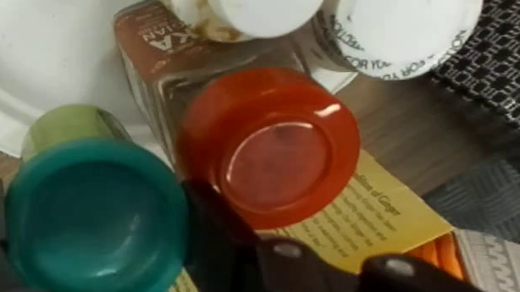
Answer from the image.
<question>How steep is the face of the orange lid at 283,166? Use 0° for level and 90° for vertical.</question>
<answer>1°</answer>
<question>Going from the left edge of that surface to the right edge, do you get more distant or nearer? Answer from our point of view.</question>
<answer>More distant</answer>
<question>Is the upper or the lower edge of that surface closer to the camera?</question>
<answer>Upper</answer>
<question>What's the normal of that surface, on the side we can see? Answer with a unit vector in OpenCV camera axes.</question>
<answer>[0.37, 0.48, -0.79]</answer>
